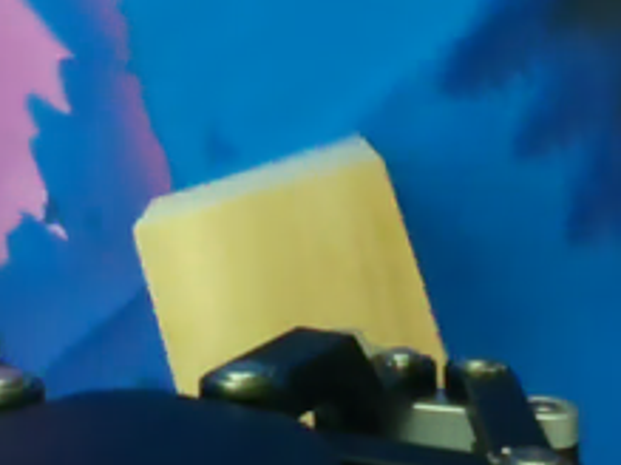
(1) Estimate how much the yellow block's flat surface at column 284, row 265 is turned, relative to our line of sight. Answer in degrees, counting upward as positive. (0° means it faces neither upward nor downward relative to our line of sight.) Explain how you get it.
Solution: Normal (right, down, forward): [0.02, 0.11, -0.99]
Result: -7
